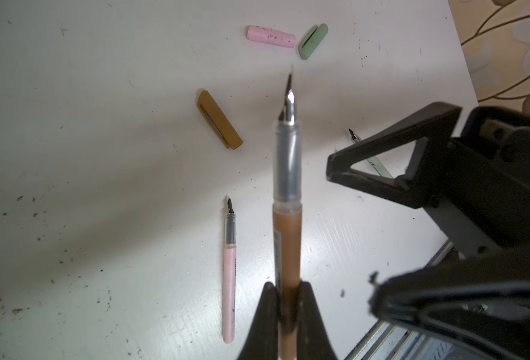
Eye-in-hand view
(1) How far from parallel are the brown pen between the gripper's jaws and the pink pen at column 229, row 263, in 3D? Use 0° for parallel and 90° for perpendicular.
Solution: 21°
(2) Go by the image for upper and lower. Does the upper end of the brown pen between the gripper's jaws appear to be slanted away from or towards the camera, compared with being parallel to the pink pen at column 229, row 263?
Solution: towards the camera
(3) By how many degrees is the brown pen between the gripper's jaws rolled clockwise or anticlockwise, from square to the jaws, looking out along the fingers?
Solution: 0°
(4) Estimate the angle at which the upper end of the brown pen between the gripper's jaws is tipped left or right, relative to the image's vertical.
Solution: 0°
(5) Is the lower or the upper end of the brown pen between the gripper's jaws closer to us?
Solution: the upper end
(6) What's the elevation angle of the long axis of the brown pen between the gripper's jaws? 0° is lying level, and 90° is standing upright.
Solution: 20°
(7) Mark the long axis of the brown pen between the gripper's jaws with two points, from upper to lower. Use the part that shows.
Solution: column 287, row 73 and column 287, row 359
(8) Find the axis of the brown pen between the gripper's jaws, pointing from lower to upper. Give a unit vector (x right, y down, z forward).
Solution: (-0.03, -0.96, -0.28)
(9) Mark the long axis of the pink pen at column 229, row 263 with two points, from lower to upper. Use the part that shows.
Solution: column 227, row 343 and column 231, row 198
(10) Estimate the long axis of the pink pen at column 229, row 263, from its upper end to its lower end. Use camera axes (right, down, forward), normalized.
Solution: (-0.01, 1.00, -0.09)
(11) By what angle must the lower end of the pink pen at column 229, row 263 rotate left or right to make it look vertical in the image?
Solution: turn it right by 1°
